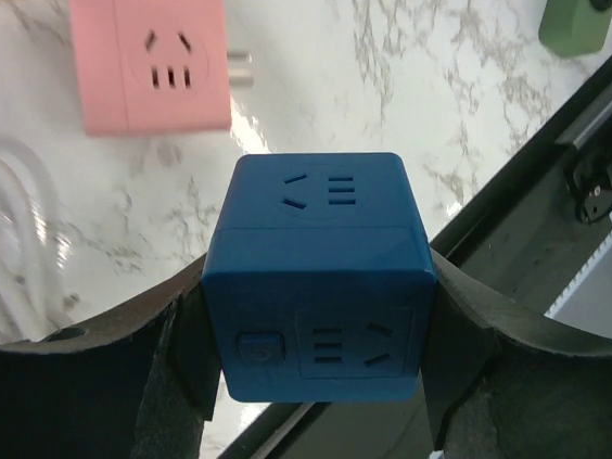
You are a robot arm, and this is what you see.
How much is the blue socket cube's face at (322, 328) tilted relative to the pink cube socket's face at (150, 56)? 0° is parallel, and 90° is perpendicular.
31°
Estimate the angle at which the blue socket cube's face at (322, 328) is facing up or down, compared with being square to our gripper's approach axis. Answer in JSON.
{"direction": "up", "degrees": 20}
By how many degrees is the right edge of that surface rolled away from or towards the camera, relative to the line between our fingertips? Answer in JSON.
{"direction": "away", "degrees": 2}
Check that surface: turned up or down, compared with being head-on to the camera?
Down
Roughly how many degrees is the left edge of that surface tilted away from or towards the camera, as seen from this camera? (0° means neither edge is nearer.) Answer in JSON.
{"direction": "towards", "degrees": 2}
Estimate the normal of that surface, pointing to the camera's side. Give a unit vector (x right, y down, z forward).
[-0.01, 0.56, -0.83]
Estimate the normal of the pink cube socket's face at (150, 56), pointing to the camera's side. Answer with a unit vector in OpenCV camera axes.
[0.39, 0.20, -0.90]
